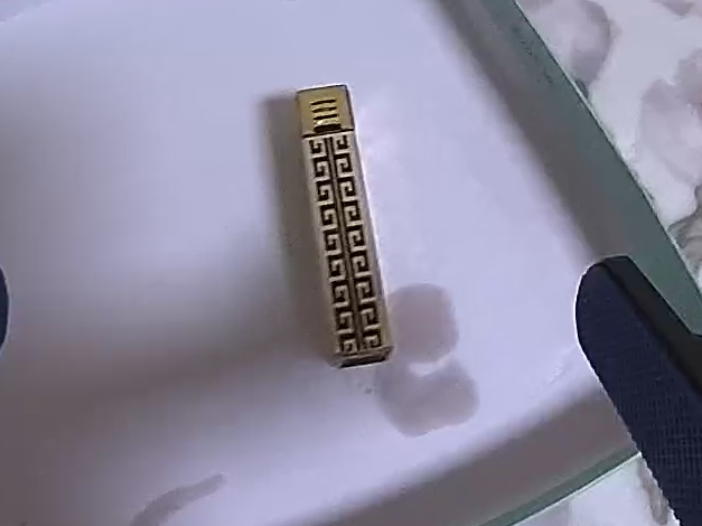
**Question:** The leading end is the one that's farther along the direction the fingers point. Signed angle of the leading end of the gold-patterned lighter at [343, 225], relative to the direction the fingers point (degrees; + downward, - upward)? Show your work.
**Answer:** Ends: upper [320, 86]; lower [364, 363]
Axis, lower to upper (right, down, forward): x=-0.16, y=-0.95, z=0.26
Fingers: x=-0.09, y=-0.53, z=0.84
Result: -42

